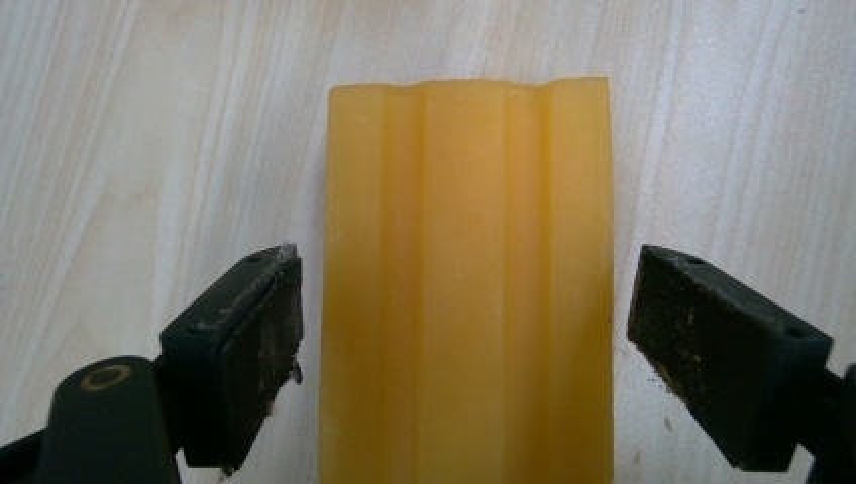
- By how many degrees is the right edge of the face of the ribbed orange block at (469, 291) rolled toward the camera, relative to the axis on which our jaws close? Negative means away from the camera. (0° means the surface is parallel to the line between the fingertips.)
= 5
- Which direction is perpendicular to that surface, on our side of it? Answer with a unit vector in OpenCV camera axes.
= (-0.09, -0.06, -0.99)
